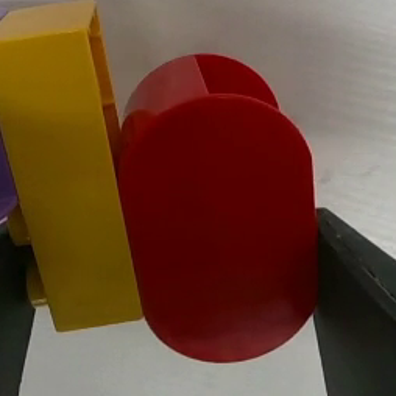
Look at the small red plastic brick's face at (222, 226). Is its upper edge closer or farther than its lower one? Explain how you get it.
Normal (right, down, forward): (0.07, 0.41, -0.91)
Result: Closer.
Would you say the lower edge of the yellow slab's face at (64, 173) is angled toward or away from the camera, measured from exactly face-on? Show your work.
Normal (right, down, forward): (0.11, 0.44, -0.89)
Result: Away from the camera.
